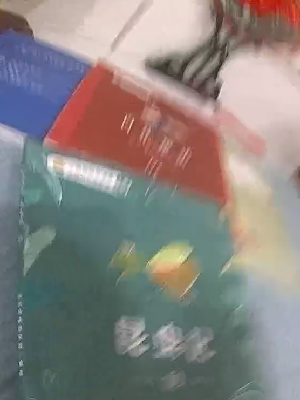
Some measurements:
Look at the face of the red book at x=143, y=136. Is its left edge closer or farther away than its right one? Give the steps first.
Normal (right, down, forward): (0.56, -0.61, -0.56)
Result: closer

